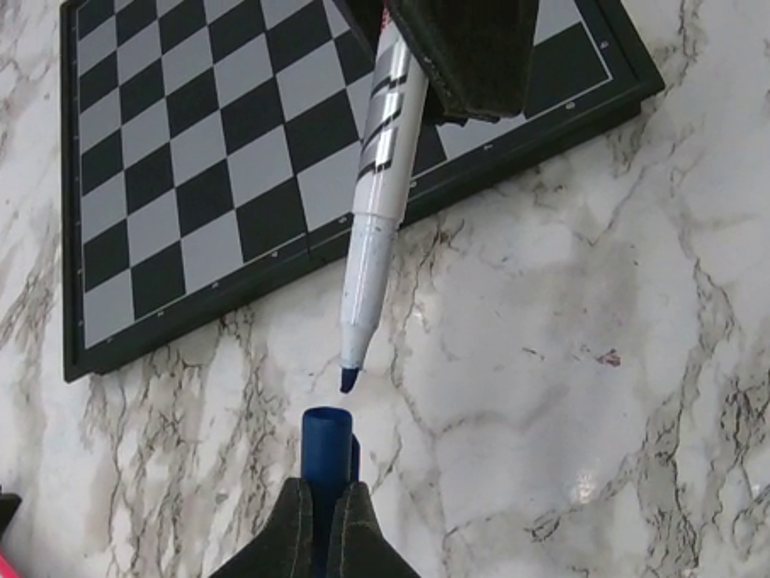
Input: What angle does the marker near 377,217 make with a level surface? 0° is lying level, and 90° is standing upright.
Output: 23 degrees.
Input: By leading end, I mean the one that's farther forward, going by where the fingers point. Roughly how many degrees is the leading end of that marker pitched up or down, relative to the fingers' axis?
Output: Up by 53 degrees.
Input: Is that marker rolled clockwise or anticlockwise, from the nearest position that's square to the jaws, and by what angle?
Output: Clockwise by 12 degrees.
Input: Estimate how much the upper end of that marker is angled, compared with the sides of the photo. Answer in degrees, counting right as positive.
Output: 10
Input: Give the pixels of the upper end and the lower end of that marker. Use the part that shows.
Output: 411,16 and 347,392
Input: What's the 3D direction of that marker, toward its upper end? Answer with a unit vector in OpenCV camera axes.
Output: [0.17, -0.98, -0.04]
